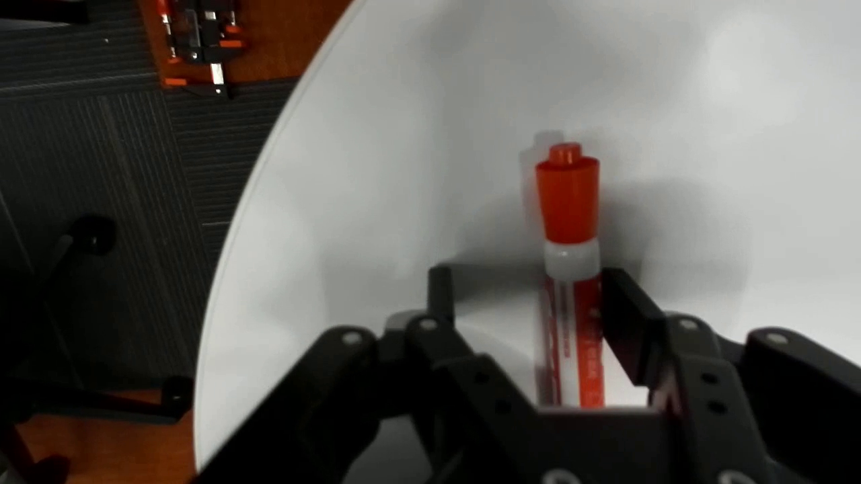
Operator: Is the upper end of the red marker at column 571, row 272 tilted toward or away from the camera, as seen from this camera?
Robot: toward the camera
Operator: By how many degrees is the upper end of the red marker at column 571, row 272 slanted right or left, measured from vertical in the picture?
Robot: 3 degrees left
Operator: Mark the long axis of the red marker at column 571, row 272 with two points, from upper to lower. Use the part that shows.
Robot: column 565, row 143 and column 578, row 406
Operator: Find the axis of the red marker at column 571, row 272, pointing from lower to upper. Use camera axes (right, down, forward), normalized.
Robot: [-0.16, -0.91, -0.39]
